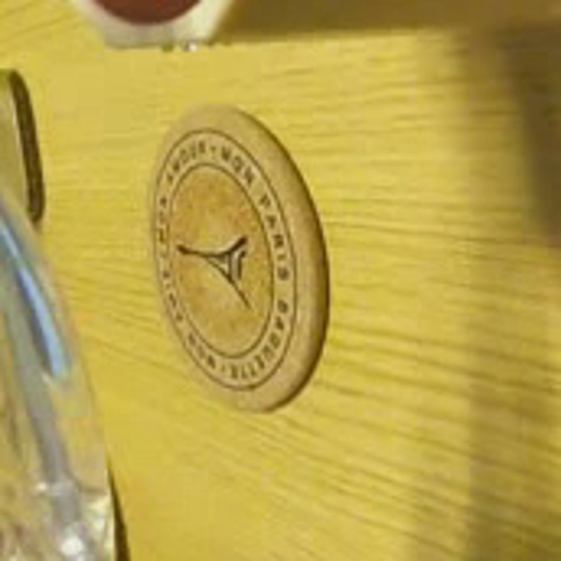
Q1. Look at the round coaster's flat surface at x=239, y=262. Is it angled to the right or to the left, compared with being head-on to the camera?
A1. to the left

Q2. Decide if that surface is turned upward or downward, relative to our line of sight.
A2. downward

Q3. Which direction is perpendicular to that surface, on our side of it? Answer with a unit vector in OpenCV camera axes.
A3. (-0.83, 0.14, -0.53)

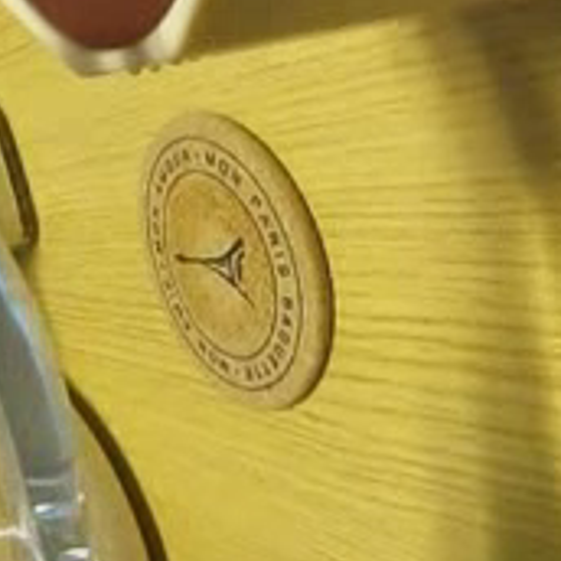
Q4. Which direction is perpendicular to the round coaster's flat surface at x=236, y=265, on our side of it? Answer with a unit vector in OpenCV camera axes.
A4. (-0.82, 0.27, -0.51)

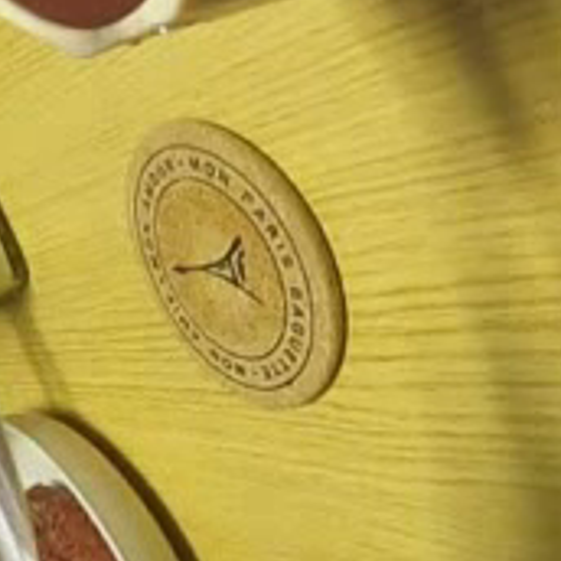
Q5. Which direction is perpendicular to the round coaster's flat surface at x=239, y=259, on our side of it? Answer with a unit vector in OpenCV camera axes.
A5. (-0.75, 0.37, -0.55)

